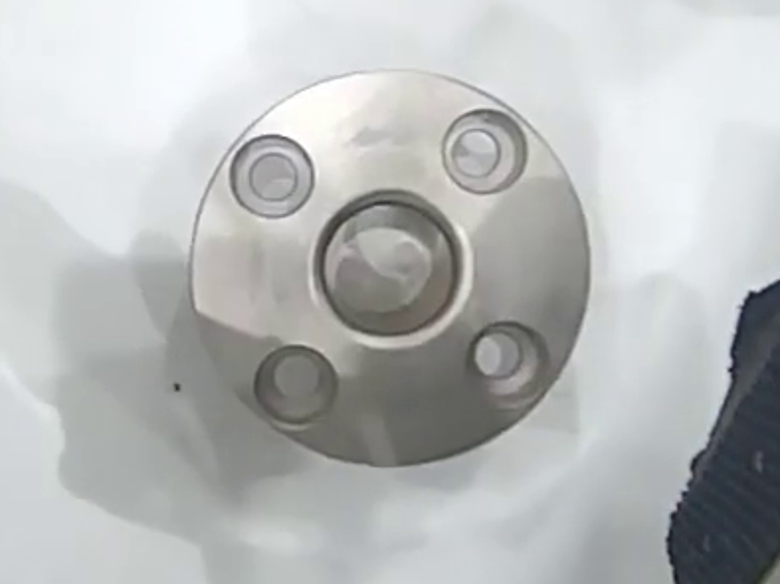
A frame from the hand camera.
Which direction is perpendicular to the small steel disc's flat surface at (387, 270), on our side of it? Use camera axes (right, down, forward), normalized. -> x=0.05, y=0.07, z=-1.00
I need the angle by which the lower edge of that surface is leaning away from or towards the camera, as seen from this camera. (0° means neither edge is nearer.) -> 3 deg away.
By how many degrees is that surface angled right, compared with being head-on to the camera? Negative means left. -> 2
